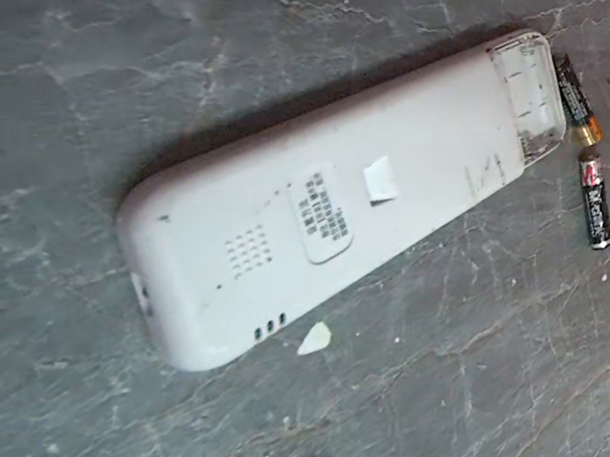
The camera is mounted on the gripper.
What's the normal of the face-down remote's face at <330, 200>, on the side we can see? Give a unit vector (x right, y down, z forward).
x=0.42, y=0.15, z=-0.89
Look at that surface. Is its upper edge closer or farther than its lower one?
closer
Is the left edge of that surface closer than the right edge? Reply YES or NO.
YES
